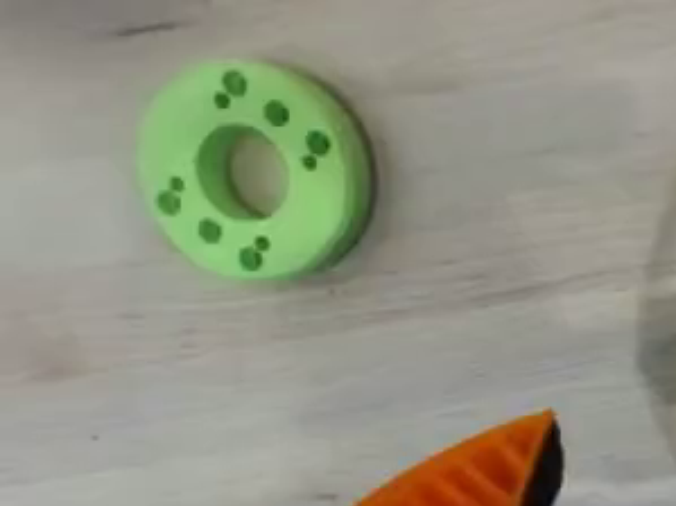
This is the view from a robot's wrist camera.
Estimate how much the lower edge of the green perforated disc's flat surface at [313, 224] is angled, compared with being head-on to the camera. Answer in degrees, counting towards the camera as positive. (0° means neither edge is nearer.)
-3

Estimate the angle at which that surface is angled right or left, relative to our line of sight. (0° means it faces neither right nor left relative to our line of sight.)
28 degrees left

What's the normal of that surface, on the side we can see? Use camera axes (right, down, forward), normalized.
[-0.45, 0.08, -0.89]

